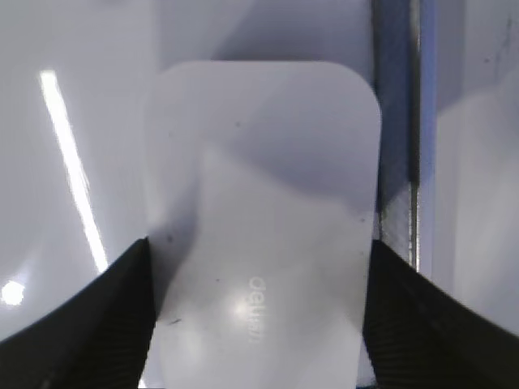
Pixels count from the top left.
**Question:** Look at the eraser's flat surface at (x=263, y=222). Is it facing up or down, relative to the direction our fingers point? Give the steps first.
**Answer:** Normal (right, down, forward): (-0.04, 0.29, -0.96)
Fingers: (-0.02, -0.45, 0.89)
Result: Up

